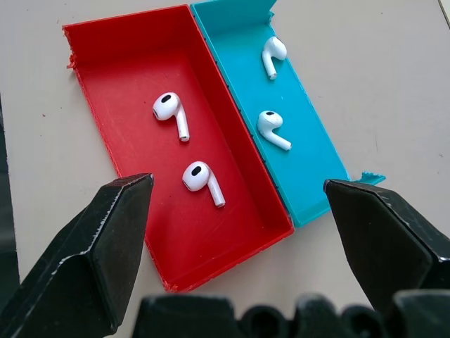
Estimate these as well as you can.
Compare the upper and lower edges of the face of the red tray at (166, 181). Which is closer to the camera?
The lower edge.
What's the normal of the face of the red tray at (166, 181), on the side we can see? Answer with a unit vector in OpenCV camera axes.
[0.26, -0.25, -0.93]
